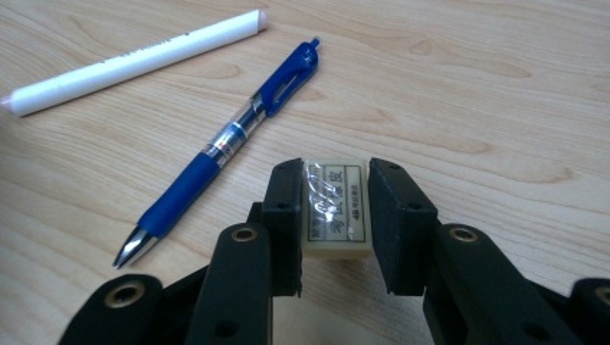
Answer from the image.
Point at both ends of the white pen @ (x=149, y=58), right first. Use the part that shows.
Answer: (x=266, y=18) and (x=3, y=108)
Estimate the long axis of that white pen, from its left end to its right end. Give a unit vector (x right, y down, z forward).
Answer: (0.89, -0.41, 0.21)
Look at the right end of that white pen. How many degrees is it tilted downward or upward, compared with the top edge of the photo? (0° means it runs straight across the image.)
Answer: up by 19 deg
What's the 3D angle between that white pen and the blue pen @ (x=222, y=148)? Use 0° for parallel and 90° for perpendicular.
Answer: 31 deg
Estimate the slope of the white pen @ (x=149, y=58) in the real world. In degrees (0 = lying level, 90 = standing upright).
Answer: 0 deg
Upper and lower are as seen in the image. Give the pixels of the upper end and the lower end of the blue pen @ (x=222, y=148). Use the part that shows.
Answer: (x=321, y=42) and (x=115, y=267)
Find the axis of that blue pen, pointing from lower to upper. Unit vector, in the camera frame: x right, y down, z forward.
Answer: (0.53, -0.73, 0.43)
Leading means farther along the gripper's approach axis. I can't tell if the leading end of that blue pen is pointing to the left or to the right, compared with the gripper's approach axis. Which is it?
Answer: right
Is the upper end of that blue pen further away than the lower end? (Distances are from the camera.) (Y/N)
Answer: Y
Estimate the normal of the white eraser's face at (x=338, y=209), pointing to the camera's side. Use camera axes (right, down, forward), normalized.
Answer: (0.01, -0.53, -0.85)
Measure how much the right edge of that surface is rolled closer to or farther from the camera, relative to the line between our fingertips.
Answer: 0 deg
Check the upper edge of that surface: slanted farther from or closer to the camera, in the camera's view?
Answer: farther
